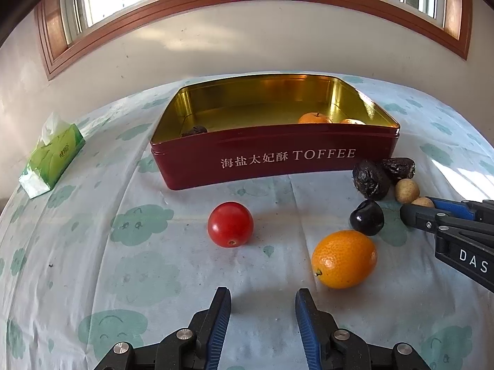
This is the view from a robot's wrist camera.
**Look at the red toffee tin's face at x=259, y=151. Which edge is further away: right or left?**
right

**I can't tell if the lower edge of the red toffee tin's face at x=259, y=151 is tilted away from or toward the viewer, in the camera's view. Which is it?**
away

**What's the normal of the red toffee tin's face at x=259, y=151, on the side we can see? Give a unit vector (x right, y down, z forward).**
x=0.09, y=0.65, z=-0.75

